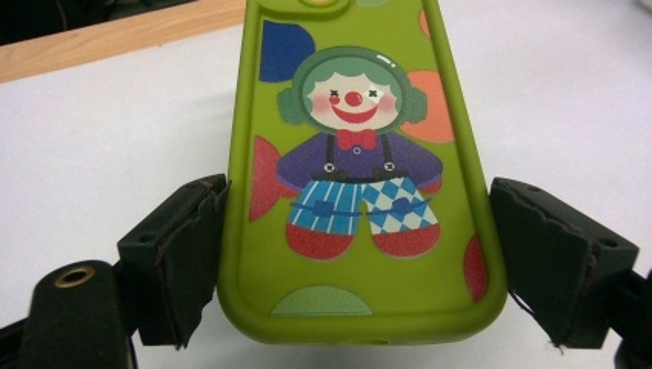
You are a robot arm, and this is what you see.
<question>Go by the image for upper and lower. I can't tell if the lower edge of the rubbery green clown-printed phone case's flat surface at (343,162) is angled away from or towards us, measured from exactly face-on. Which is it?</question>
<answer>Towards</answer>
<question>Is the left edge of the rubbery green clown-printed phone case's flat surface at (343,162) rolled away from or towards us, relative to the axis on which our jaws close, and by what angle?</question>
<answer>1 degree towards</answer>
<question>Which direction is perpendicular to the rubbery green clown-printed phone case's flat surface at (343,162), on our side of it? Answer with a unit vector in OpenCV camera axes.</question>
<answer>(0.02, -0.41, -0.91)</answer>
